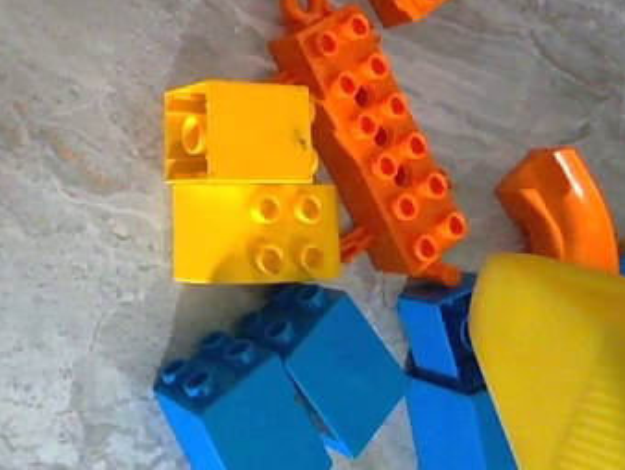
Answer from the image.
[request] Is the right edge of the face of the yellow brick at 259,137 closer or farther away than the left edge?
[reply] farther away
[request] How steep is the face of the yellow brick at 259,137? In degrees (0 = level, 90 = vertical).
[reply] 1°
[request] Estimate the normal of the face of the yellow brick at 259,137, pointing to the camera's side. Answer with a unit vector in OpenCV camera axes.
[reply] (0.58, 0.04, -0.81)
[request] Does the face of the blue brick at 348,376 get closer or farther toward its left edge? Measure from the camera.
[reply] closer
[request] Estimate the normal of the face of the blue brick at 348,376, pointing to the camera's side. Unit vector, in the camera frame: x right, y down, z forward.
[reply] (0.60, 0.02, -0.80)
